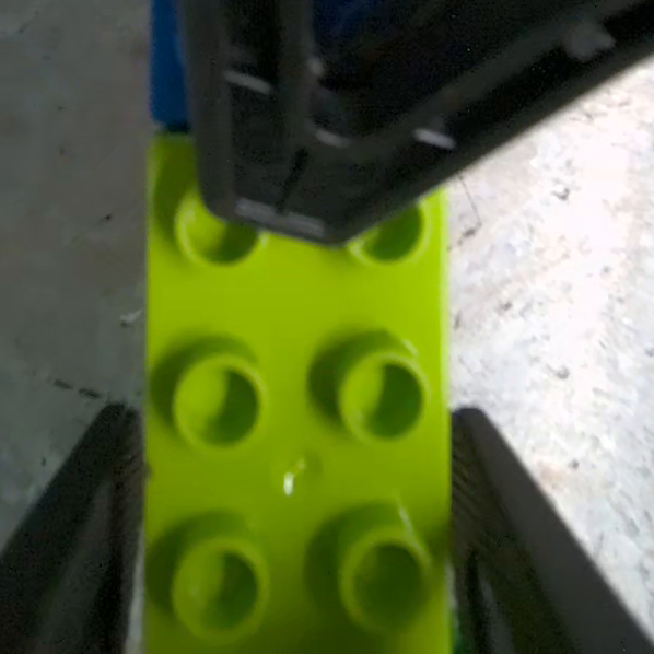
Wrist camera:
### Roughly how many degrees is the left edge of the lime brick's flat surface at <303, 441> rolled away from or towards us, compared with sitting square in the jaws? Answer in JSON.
{"direction": "towards", "degrees": 3}

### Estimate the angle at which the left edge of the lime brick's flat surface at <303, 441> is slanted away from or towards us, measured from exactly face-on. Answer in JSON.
{"direction": "towards", "degrees": 4}

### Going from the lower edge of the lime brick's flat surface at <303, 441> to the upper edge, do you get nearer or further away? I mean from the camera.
Nearer

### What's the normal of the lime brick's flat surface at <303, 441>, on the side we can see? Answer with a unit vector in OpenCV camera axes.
[0.10, 0.21, -0.97]

